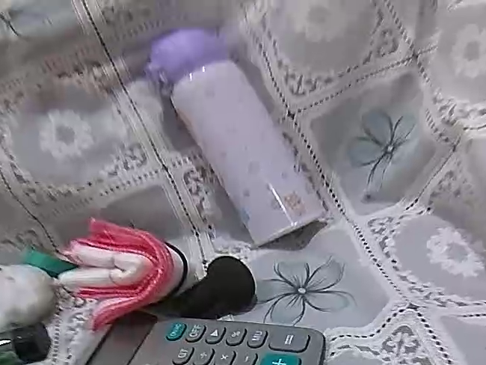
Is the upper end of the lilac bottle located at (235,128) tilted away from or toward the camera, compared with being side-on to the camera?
Away from the camera.

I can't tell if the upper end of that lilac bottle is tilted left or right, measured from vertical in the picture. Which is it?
Left.

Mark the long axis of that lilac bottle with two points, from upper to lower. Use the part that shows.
(174,30) and (290,231)

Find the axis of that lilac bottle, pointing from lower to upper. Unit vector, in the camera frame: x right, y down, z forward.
x=-0.45, y=-0.89, z=0.11

